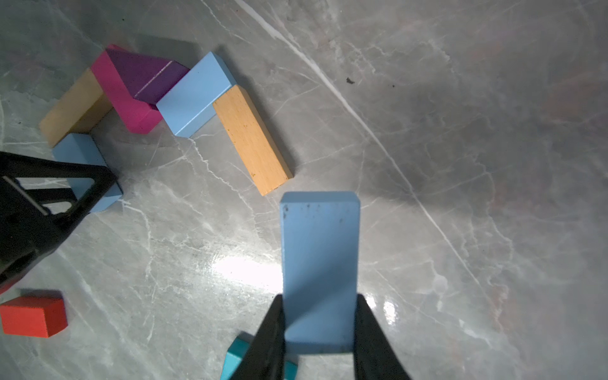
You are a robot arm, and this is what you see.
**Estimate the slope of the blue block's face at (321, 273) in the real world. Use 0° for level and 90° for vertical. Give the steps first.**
Normal (right, down, forward): x=-0.03, y=0.20, z=-0.98
Up: x=-0.19, y=0.10, z=-0.98
Result: 11°

